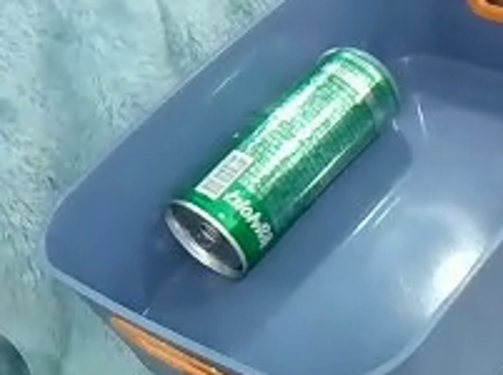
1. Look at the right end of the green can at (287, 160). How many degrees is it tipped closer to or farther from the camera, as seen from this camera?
Farther by 29 deg
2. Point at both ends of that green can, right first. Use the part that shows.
(385, 67) and (194, 257)
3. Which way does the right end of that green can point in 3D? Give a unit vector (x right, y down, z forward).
[0.62, -0.65, 0.44]
